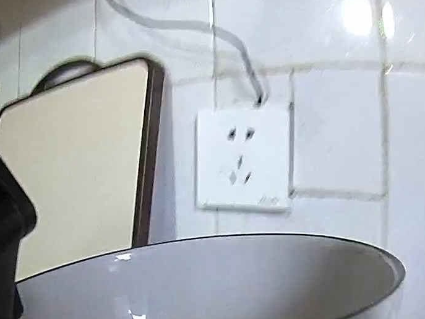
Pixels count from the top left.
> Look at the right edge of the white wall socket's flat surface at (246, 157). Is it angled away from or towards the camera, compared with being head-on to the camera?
towards the camera
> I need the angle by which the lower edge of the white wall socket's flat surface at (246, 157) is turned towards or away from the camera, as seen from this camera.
7° towards the camera
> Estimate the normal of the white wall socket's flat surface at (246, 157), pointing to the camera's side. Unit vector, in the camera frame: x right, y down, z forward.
x=-0.51, y=-0.10, z=-0.85
